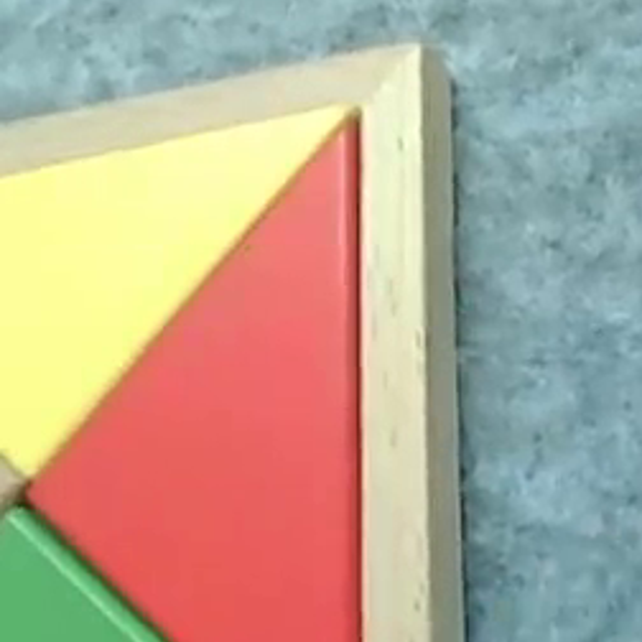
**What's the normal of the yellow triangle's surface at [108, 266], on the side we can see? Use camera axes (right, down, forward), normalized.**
[-0.54, -0.32, -0.78]

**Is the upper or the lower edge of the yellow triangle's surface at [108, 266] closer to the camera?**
lower

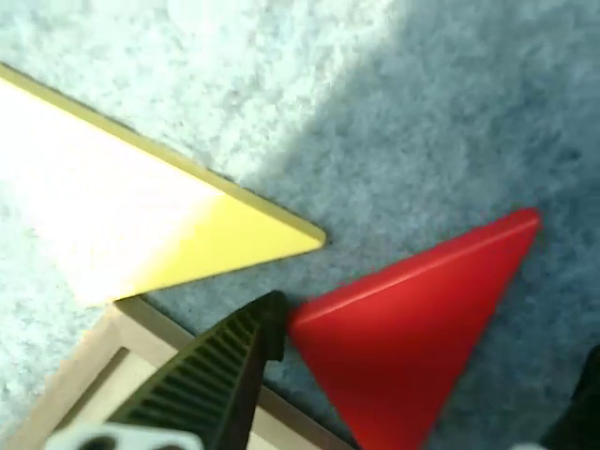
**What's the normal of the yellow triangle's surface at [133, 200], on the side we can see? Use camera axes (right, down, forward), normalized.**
[-0.12, 0.35, -0.93]

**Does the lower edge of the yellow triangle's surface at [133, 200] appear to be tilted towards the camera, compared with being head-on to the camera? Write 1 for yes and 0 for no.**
0

